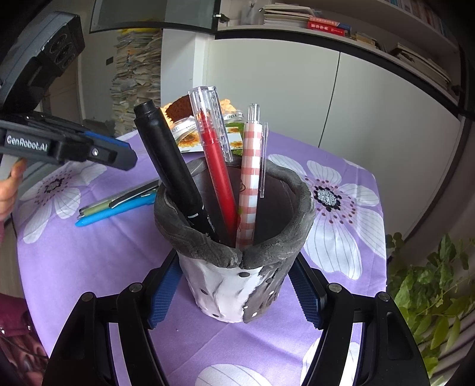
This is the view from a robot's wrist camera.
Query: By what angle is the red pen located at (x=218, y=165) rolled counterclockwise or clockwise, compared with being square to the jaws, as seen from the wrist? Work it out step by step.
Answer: Ends: lower (x=235, y=245); upper (x=202, y=86)
Axis, upper to lower (right, down, forward): [0.18, 0.95, 0.26]
Fingers: [-0.01, -0.20, 0.98]
Result: counterclockwise by 11 degrees
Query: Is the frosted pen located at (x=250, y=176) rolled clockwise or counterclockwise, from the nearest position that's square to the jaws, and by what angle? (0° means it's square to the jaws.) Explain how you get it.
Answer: Ends: lower (x=244, y=250); upper (x=254, y=103)
Axis, upper to lower (right, down, forward): [-0.06, 0.98, 0.21]
Fingers: [-0.01, -0.20, 0.98]
Result: clockwise by 3 degrees
